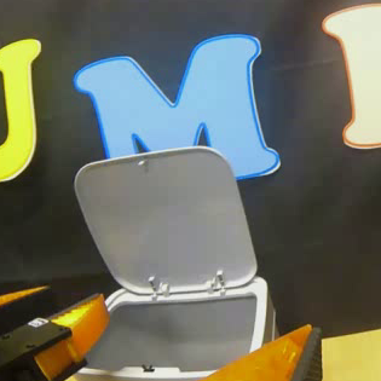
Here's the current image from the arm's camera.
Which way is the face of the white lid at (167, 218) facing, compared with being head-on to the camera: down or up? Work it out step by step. Normal (right, down, forward): x=-0.19, y=0.28, z=-0.94
Result: Down.
